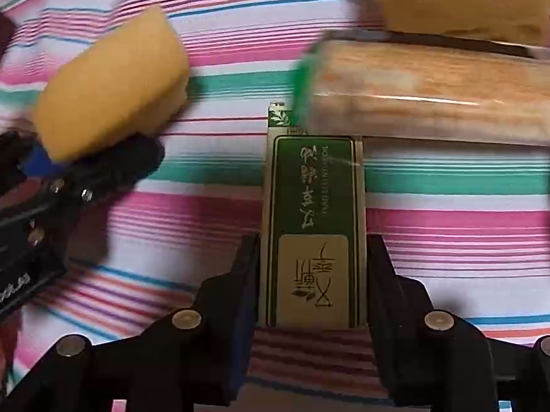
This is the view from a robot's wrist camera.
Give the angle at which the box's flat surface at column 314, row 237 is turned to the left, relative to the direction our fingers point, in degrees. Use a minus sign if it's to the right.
4
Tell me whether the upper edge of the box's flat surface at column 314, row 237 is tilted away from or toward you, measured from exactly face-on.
away from me
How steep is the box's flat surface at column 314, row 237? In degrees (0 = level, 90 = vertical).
12 deg
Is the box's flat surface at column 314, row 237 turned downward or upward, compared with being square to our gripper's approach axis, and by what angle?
upward by 42 deg
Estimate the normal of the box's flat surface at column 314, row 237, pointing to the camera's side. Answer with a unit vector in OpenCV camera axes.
(-0.12, -0.31, -0.94)
